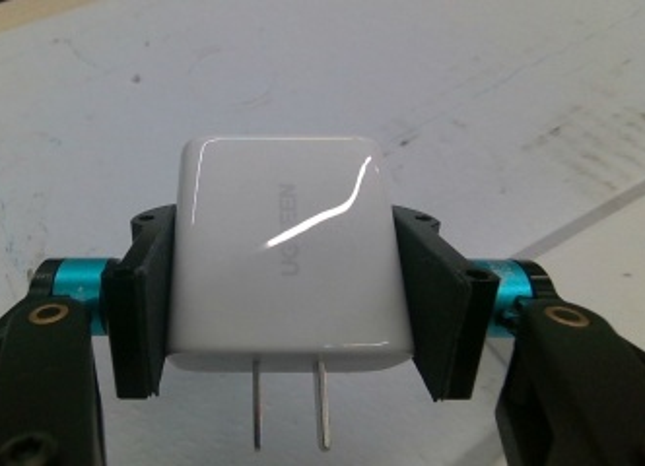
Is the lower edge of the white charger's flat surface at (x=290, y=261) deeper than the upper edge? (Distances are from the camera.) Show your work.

Normal (right, down, forward): (0.13, -0.43, -0.89)
Result: no

